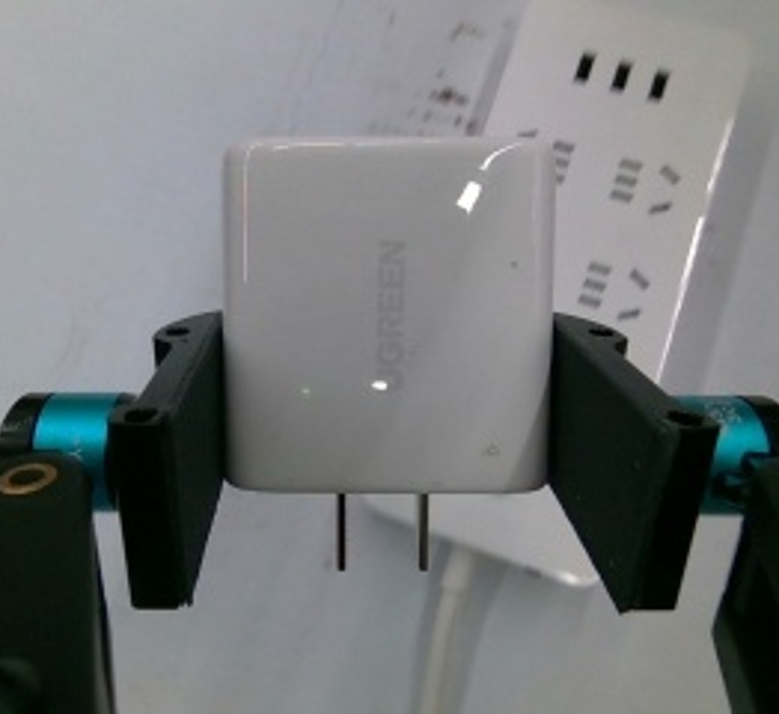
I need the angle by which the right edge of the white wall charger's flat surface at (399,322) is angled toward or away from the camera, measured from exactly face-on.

Away by 4 degrees

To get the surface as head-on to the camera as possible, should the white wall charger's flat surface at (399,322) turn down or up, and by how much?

0 degrees

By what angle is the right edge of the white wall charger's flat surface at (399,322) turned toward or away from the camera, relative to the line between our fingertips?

Toward by 3 degrees

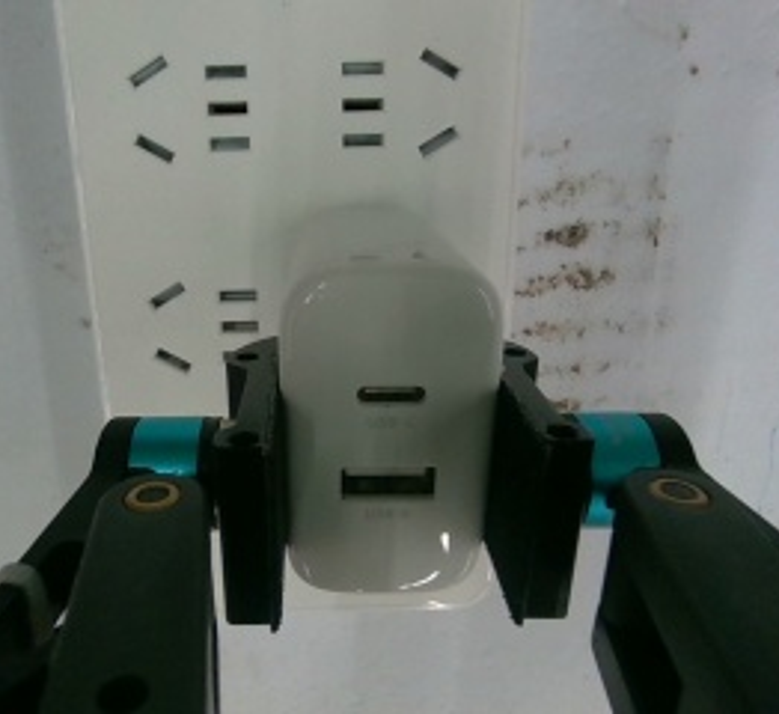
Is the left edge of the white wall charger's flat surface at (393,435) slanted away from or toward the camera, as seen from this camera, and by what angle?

Toward by 6 degrees

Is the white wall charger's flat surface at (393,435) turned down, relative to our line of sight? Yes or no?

Yes

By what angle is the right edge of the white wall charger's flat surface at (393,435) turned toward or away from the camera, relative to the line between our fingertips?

Toward by 2 degrees

